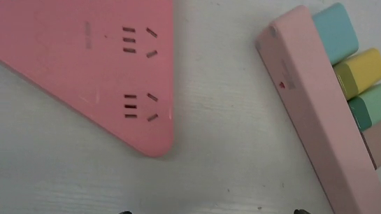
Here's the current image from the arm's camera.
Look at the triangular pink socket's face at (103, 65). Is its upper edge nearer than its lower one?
no
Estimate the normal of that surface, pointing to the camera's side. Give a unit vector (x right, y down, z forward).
[0.28, -0.09, -0.95]
